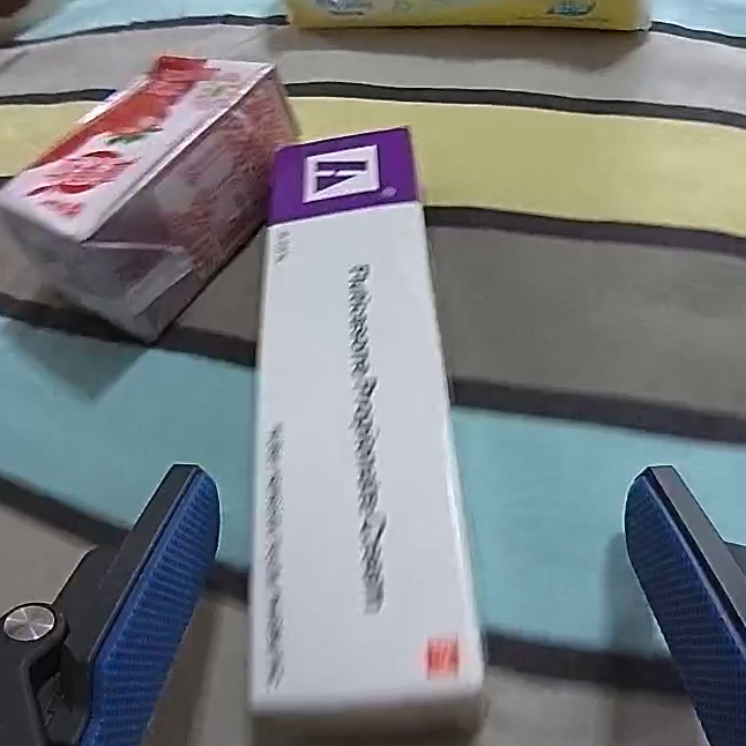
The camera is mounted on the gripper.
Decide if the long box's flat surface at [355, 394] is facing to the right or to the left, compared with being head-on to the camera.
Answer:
left
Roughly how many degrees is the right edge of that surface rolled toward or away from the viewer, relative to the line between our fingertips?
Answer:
7 deg toward
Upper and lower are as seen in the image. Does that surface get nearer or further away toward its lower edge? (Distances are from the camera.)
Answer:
nearer
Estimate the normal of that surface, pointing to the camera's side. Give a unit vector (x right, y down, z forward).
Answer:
[-0.17, -0.57, -0.81]
